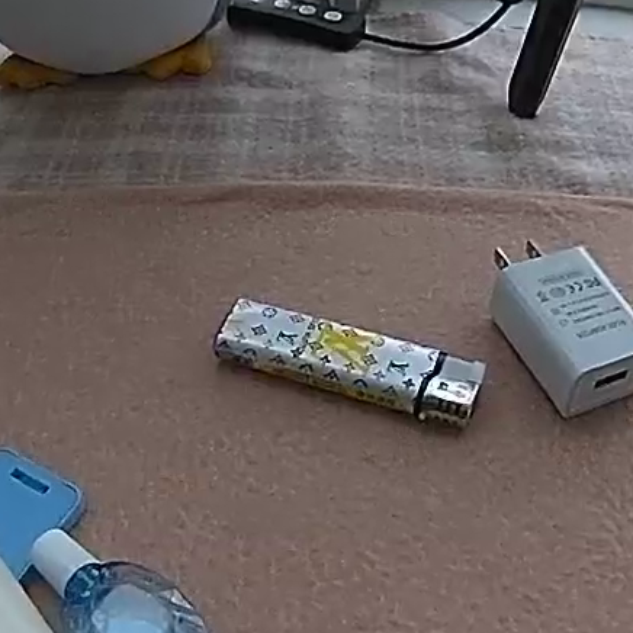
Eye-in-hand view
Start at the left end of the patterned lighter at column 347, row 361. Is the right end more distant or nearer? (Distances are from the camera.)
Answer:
Nearer.
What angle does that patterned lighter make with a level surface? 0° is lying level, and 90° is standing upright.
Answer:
1°.
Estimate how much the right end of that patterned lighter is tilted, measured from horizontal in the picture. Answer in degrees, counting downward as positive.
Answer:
16
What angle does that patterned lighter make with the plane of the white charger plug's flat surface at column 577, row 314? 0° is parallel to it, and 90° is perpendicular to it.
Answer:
0°.
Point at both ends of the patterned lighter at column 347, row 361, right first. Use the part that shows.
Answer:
column 476, row 399 and column 218, row 324
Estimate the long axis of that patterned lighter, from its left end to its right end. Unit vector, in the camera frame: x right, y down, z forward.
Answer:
x=0.93, y=0.26, z=-0.25
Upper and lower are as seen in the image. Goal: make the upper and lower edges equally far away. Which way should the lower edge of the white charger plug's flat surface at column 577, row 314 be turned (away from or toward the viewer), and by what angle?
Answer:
Turn it away from the viewer by 44°.
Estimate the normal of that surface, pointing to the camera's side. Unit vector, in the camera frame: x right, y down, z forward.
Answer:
x=0.00, y=-0.68, z=-0.74
